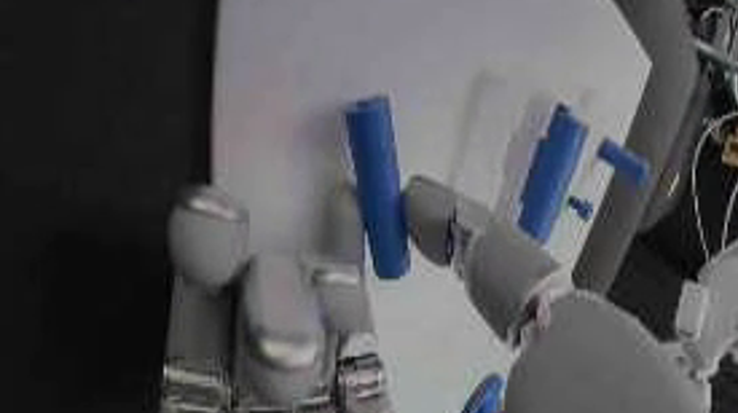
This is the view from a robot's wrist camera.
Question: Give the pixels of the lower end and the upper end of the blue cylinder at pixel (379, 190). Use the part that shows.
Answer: (395, 278) and (363, 100)

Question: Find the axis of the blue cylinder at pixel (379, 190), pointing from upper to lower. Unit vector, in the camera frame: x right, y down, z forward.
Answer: x=0.21, y=0.80, z=0.56

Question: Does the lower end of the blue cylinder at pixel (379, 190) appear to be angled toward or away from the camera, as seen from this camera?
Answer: Away.

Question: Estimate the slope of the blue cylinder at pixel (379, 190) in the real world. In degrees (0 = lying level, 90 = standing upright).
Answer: 3 degrees.

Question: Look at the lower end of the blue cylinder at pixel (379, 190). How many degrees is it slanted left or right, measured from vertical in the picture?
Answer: 10 degrees right.

